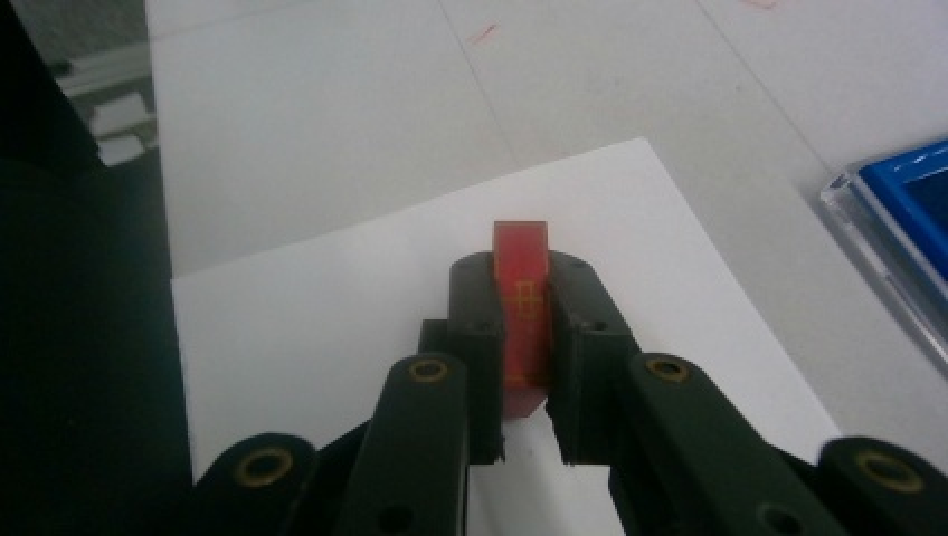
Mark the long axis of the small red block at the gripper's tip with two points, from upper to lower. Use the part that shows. [517, 220] and [532, 416]
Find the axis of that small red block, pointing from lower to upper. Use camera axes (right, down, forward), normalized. x=-0.03, y=-0.91, z=0.42
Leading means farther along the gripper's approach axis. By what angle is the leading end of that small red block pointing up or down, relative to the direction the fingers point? 47 degrees up
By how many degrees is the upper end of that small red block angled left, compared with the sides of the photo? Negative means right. 4
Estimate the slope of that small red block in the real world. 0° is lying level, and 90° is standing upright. 1 degree
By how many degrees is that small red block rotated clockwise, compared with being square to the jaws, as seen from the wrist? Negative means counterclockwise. -2
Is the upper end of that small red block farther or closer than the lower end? farther
